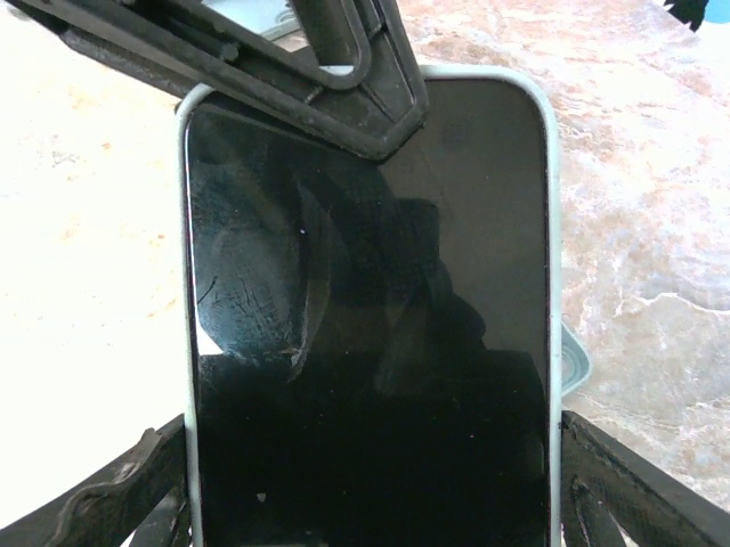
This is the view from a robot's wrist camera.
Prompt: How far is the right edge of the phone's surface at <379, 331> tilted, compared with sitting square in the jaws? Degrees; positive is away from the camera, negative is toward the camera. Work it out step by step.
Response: Normal (right, down, forward): x=0.02, y=0.00, z=-1.00
Line between the fingertips: x=1.00, y=-0.01, z=-0.03
Result: 3

